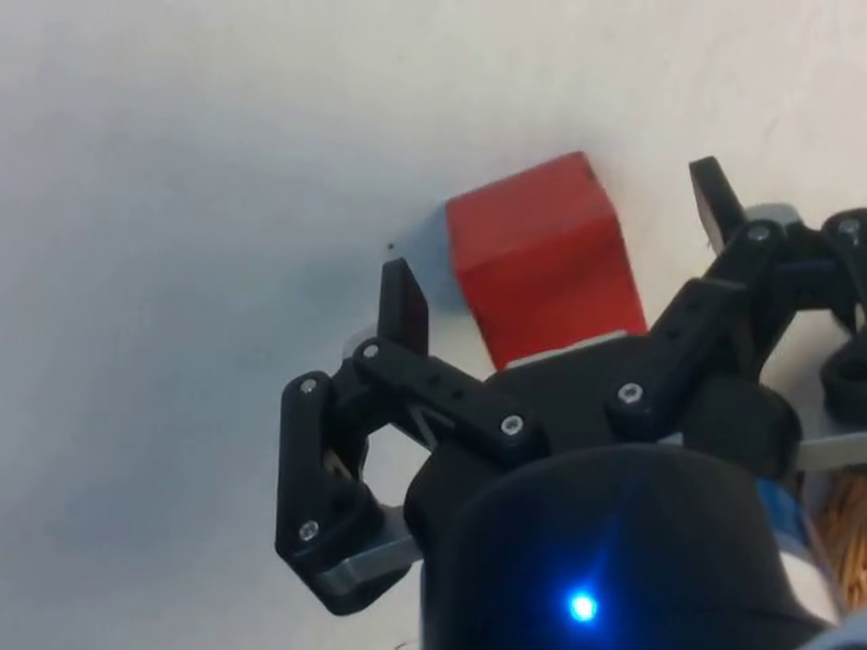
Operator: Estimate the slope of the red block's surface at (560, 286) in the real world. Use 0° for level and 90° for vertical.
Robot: 2 degrees
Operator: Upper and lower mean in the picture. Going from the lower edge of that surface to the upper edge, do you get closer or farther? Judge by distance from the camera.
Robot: closer
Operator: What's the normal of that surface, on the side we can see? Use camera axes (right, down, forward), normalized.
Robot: x=0.02, y=0.54, z=-0.84
